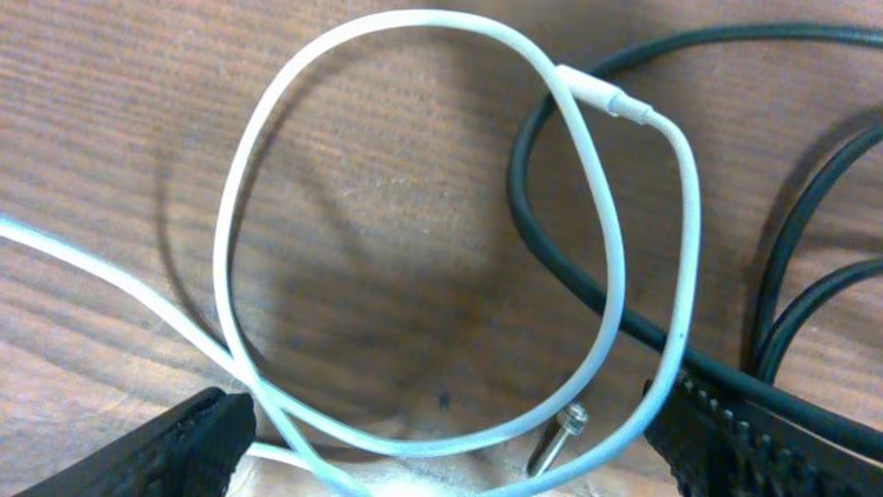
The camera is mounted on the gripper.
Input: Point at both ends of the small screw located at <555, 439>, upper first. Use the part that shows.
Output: <581, 405> and <529, 474>
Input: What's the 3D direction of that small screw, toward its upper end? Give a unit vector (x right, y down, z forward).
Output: [0.61, -0.79, 0.03]
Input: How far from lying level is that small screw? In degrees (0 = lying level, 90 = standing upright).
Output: 2°
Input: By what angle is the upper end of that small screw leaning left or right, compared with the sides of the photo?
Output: right by 37°
